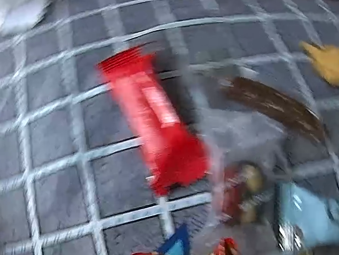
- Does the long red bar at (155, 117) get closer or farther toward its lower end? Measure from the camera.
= Closer.
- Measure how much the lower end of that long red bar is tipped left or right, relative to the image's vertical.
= 28° right.
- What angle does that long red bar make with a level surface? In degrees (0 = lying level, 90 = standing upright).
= 3°.
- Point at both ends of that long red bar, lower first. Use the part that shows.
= (189, 185) and (118, 52)
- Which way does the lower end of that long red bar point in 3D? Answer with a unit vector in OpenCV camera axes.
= [0.44, 0.84, -0.31]
